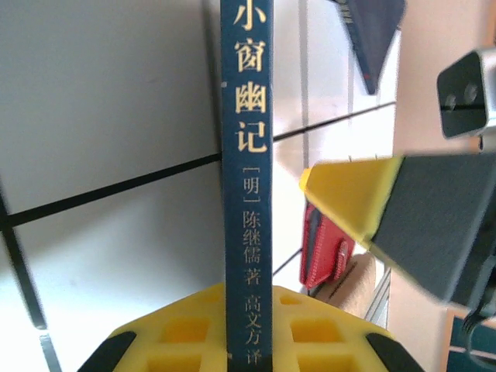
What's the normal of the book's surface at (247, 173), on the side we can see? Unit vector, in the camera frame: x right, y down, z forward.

(0.05, 0.08, -1.00)

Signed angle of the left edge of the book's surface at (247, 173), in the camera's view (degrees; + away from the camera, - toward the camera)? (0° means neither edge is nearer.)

-3

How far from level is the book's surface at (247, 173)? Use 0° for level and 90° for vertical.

50°

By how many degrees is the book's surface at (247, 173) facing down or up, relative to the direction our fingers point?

up by 22°

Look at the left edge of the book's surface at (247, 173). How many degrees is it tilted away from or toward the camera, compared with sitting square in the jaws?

toward by 3°

